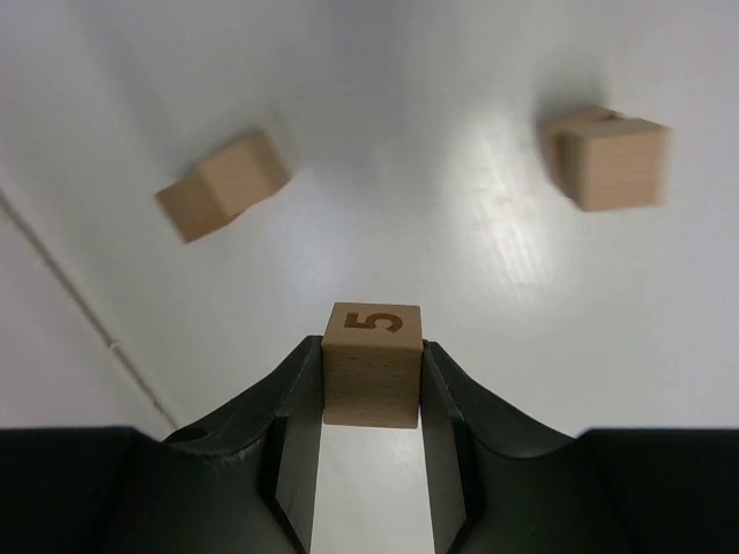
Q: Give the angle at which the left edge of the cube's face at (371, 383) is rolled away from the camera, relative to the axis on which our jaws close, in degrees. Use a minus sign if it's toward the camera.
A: 7
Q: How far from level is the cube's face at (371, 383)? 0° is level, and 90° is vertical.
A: 4 degrees
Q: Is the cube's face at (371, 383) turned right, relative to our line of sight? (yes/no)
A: no
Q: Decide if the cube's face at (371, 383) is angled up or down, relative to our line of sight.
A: down
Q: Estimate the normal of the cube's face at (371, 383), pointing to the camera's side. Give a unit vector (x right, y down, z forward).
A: (-0.12, 0.37, -0.92)
